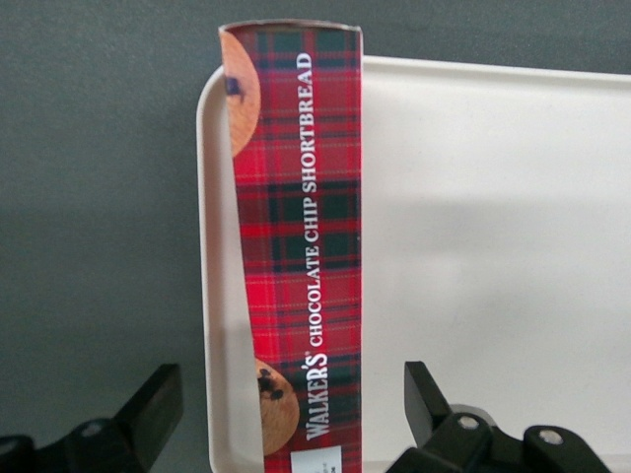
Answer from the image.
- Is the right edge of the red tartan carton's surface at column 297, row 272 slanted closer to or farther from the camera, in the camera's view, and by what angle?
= 3° farther from the camera
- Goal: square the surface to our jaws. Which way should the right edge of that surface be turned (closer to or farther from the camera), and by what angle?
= turn it 5° closer to the camera
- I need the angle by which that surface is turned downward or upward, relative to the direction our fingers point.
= 7° downward
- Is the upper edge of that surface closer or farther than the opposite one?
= closer
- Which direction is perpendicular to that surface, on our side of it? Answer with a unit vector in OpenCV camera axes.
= (0.09, 0.26, -0.96)
